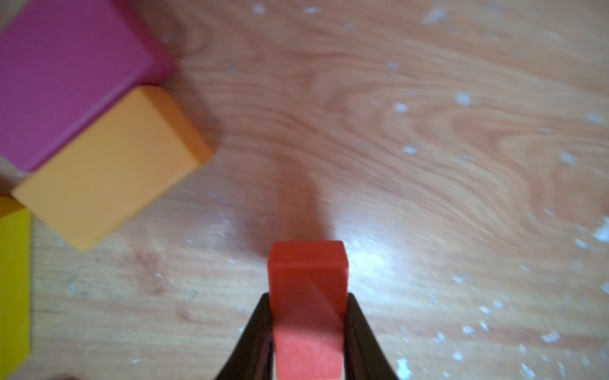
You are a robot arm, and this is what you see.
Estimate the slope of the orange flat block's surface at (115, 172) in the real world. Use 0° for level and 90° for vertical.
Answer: 1°
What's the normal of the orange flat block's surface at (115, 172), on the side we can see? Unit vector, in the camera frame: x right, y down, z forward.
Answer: (0.06, 0.34, -0.94)
